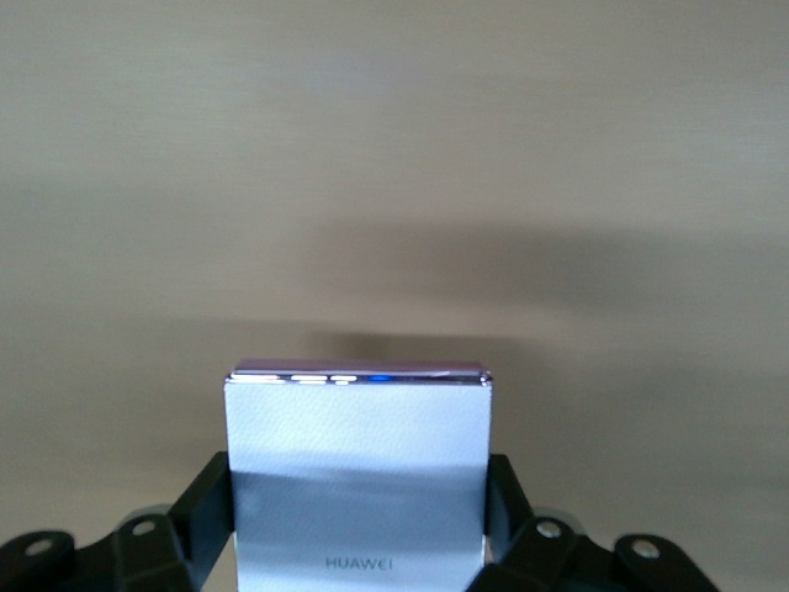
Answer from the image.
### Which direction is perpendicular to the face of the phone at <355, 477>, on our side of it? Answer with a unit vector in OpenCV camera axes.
x=-0.02, y=0.16, z=-0.99

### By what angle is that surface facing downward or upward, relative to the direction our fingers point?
down by 3°

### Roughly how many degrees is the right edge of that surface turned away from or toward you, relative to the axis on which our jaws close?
toward by 1°

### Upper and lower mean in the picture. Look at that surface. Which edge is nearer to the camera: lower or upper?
upper

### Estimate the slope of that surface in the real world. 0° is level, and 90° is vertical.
5°

